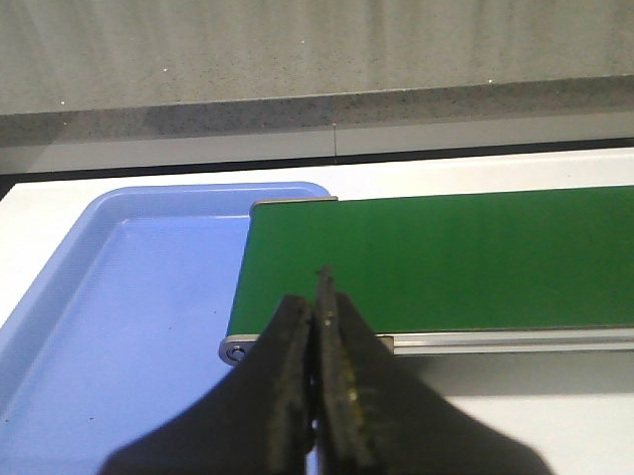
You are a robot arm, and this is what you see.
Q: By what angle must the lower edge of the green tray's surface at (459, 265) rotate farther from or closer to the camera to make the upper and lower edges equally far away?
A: turn it 47° farther from the camera
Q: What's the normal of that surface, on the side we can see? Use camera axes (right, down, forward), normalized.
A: [-0.08, -0.77, -0.63]
